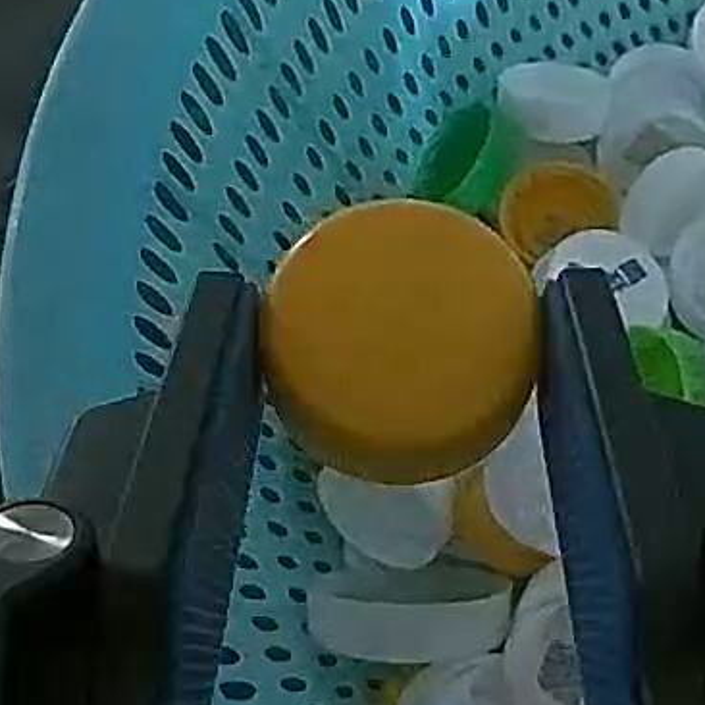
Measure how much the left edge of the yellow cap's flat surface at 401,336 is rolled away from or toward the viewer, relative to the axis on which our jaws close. 2° away
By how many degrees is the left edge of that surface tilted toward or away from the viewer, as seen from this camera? 1° away
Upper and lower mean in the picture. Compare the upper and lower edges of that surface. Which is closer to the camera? lower
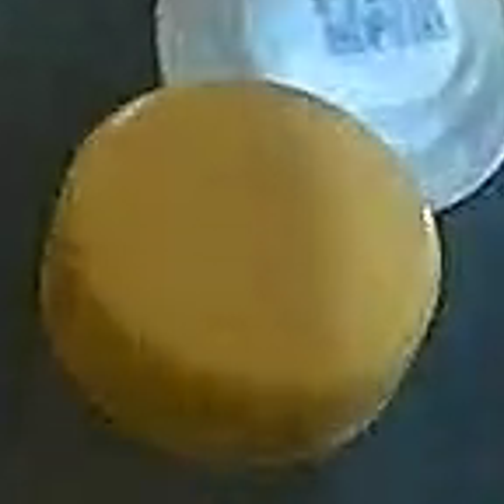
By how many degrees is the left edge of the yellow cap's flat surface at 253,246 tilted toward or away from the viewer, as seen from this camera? 15° toward
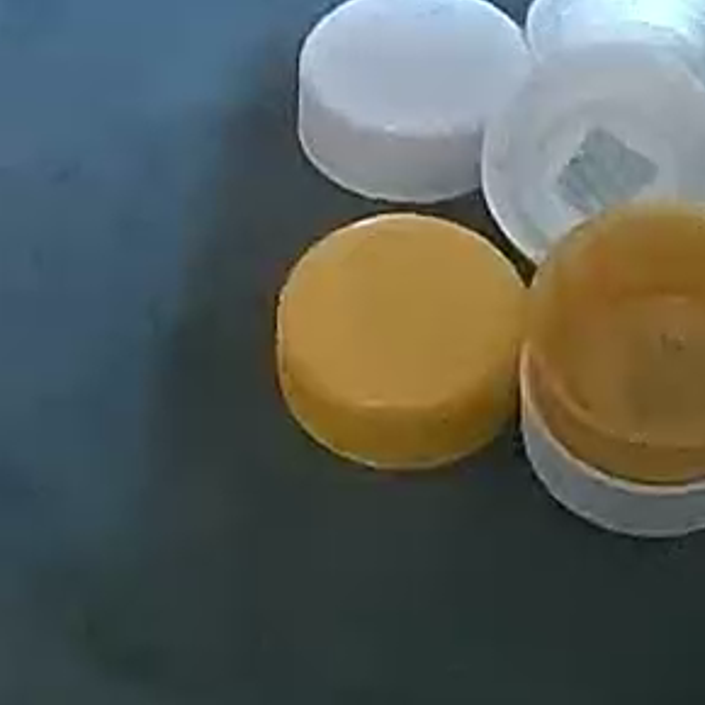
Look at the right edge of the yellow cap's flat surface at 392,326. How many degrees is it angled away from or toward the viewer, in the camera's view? 3° toward
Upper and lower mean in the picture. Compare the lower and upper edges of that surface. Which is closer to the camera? lower
